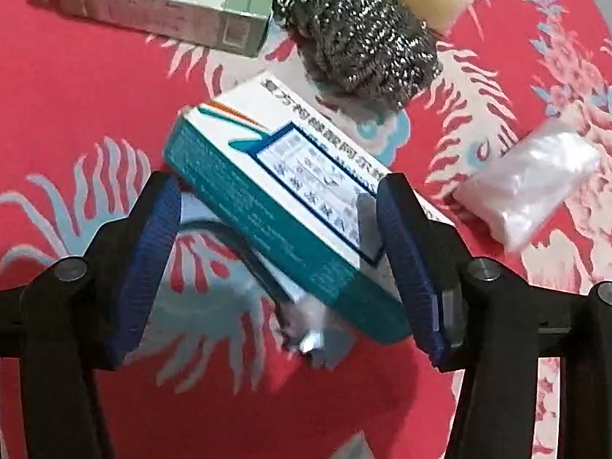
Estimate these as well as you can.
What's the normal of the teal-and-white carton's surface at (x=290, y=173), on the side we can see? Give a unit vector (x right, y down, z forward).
(0.40, -0.44, -0.81)
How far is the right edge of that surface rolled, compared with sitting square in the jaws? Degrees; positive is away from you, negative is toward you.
20
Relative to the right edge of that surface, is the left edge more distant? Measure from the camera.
No.
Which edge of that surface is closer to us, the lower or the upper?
Lower.
